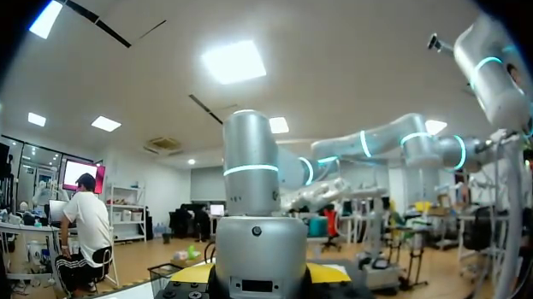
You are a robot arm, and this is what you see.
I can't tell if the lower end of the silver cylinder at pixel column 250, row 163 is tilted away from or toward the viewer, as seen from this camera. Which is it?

toward the viewer

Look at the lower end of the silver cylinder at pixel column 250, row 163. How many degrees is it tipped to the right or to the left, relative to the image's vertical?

3° to the right

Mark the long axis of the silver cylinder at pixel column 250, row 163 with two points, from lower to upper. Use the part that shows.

column 253, row 215 and column 247, row 110

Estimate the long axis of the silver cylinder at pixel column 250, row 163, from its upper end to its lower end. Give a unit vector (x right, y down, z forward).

(0.07, 0.95, -0.30)

